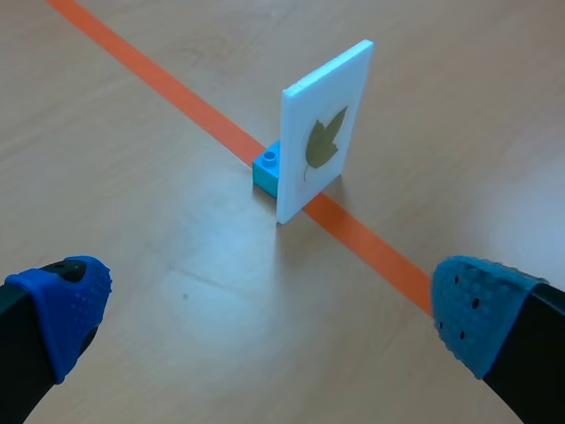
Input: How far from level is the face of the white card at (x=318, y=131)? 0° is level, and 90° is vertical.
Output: 86 deg
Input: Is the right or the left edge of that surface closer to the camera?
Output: Left
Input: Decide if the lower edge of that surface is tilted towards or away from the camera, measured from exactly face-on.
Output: Away
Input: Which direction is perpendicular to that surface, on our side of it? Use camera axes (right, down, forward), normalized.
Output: x=0.73, y=0.56, z=-0.39
